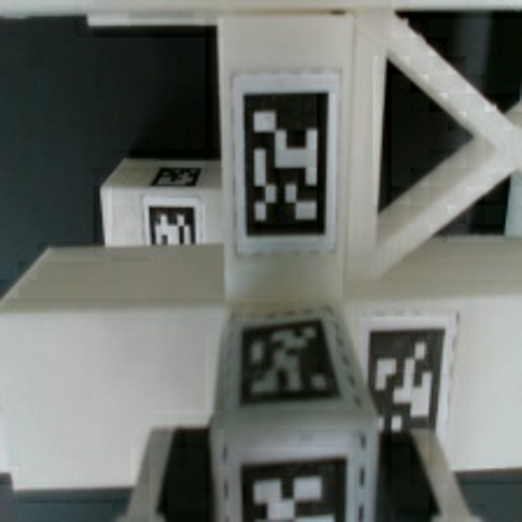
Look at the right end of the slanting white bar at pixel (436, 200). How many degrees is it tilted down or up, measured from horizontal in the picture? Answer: 37 degrees up
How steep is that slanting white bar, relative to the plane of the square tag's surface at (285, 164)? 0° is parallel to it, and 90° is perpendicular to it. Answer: 1 degree
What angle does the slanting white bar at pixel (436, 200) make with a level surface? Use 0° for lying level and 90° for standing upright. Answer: 1 degree
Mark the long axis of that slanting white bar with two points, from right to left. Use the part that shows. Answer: (514, 140) and (368, 252)
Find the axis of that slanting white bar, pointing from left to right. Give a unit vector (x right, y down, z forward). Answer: x=0.90, y=-0.40, z=-0.15
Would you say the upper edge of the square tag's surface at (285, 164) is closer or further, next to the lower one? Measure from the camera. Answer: closer
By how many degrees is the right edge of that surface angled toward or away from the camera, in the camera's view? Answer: 4 degrees away
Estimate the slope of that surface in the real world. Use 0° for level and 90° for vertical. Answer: 2 degrees
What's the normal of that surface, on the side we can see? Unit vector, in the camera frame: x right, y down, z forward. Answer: x=0.01, y=0.34, z=-0.94
